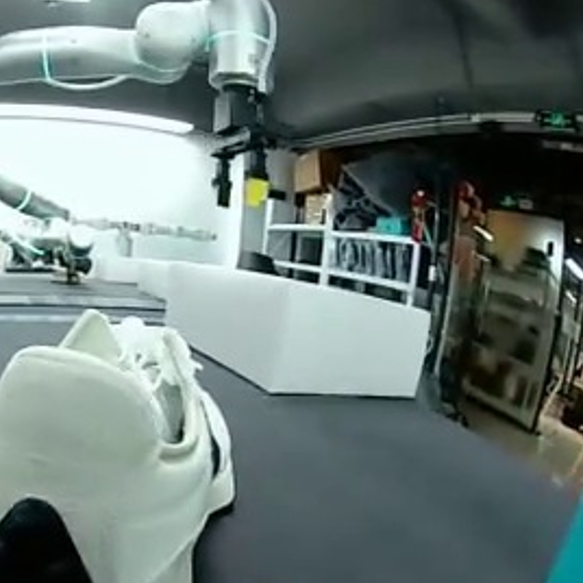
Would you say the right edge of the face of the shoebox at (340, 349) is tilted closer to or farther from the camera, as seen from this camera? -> Farther from the camera
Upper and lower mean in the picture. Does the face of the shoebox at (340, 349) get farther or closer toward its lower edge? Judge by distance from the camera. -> Farther
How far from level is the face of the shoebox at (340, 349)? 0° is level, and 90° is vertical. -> 88°
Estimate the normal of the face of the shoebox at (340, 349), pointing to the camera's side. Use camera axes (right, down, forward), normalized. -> [0.58, 0.15, -0.80]
